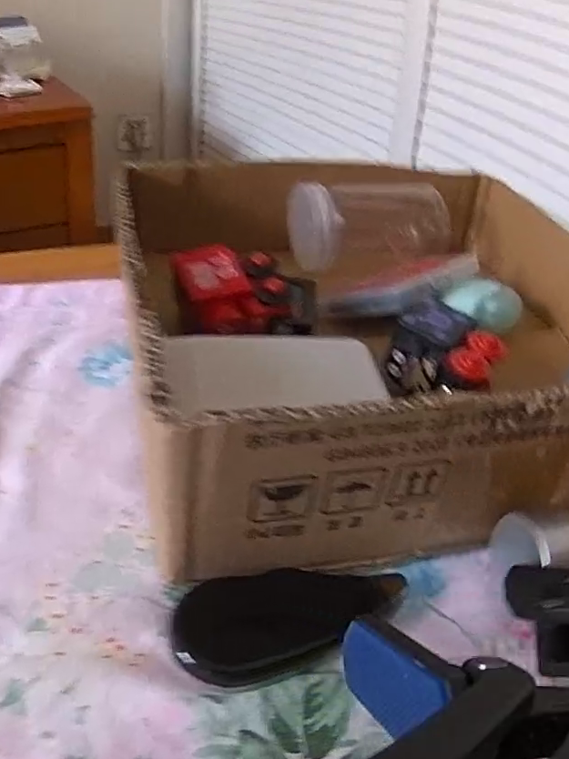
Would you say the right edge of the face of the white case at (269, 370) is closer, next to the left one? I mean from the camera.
No

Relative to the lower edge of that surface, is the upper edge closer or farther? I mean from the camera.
Farther

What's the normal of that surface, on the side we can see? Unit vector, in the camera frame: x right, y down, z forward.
x=0.18, y=-0.73, z=-0.66

